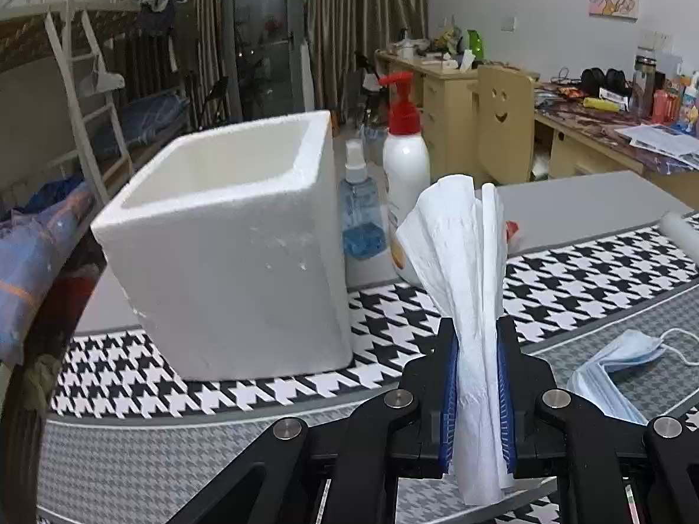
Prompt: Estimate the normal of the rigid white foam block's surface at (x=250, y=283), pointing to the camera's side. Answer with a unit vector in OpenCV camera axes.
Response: [0.04, 0.60, -0.80]

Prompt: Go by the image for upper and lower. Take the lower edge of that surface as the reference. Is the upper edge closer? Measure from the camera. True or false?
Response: True

